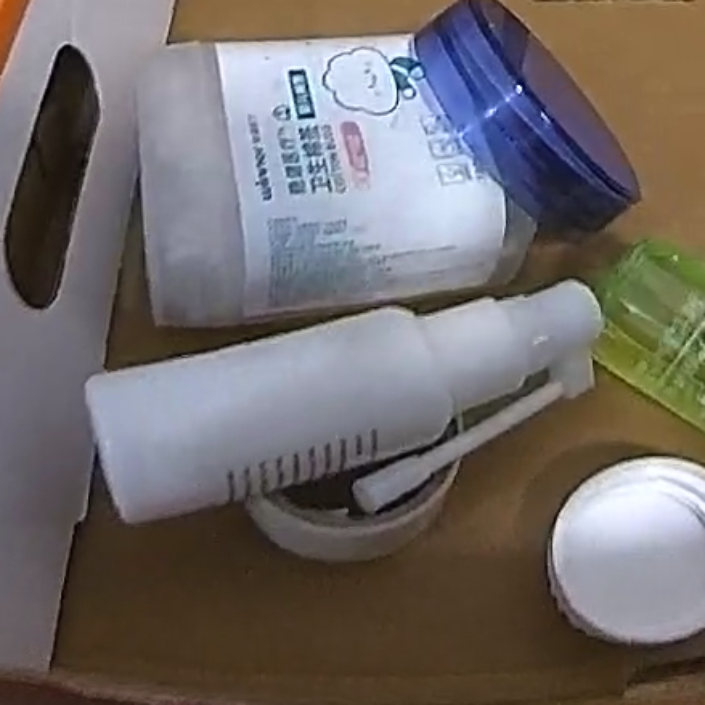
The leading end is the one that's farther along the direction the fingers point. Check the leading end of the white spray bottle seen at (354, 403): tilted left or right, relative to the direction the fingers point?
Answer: Right.
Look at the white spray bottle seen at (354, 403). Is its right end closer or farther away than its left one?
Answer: Farther away.
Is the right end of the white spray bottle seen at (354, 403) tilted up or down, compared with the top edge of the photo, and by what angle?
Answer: Up by 14 degrees.
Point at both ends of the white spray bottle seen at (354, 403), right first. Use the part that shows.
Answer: (606, 323) and (95, 454)
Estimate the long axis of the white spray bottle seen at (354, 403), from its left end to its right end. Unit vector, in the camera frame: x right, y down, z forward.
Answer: [0.88, -0.22, 0.42]
